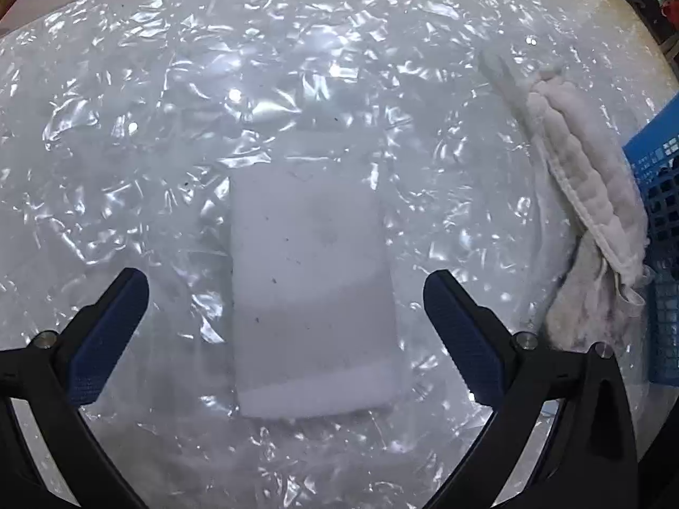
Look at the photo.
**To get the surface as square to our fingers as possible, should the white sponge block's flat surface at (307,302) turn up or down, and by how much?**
Turn it down by 37°

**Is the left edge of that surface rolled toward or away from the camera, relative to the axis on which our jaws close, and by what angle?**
Toward by 3°

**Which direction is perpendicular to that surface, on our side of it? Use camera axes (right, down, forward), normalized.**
[0.23, -0.13, -0.97]

